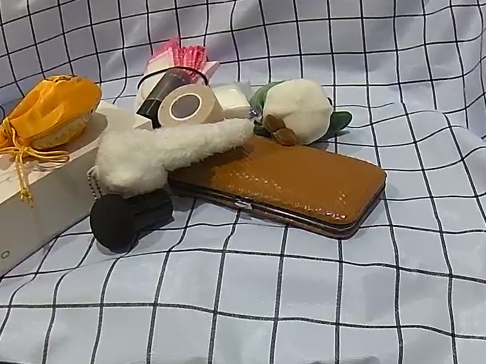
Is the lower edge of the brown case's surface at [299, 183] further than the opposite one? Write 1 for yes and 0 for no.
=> 0
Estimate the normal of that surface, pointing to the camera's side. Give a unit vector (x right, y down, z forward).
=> (-0.08, -0.79, -0.60)
